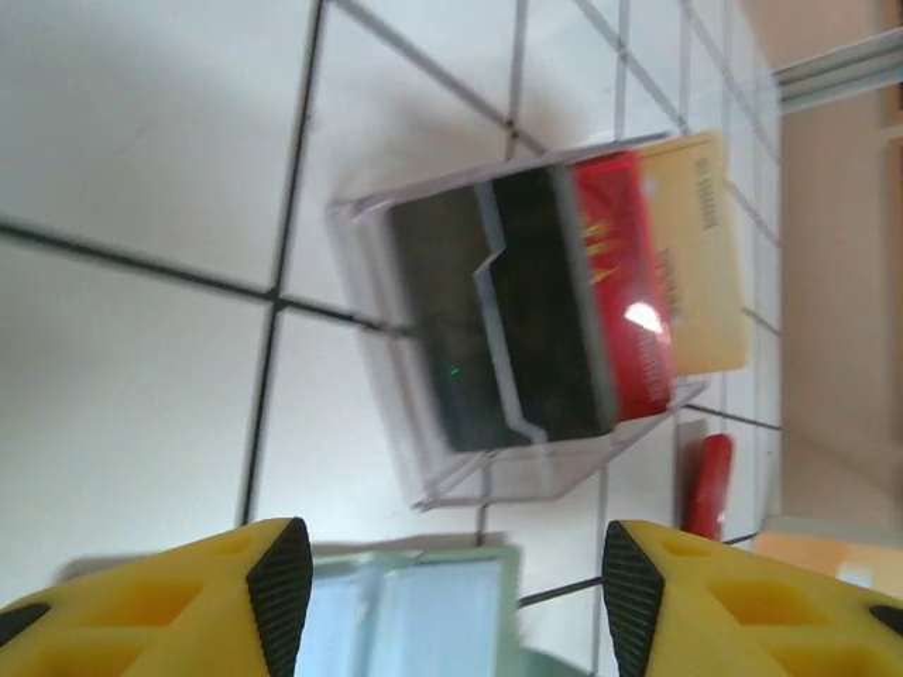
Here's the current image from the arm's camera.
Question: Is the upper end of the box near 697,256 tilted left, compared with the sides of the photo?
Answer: Yes

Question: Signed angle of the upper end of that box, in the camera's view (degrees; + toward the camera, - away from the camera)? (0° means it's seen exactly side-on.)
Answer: 9

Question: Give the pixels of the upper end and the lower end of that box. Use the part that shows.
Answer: 679,137 and 714,372

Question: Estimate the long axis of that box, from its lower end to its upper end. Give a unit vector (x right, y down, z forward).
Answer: [-0.24, -0.95, -0.20]

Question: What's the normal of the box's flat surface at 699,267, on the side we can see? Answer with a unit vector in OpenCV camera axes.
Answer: [-0.05, 0.22, -0.97]

